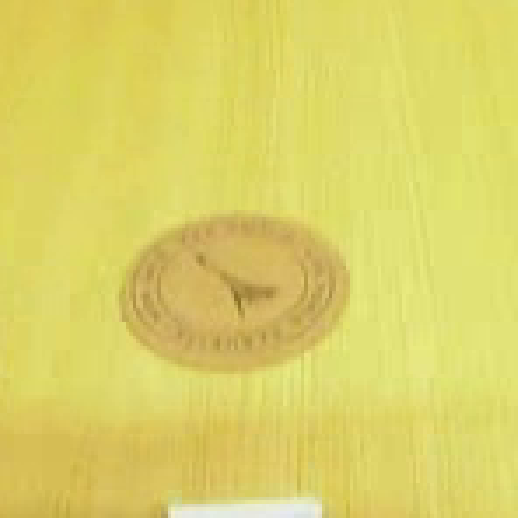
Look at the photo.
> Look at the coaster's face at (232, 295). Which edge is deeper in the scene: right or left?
left
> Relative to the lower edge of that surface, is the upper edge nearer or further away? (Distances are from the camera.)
further away
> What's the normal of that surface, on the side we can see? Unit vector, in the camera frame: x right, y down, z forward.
x=-0.10, y=-0.62, z=-0.78
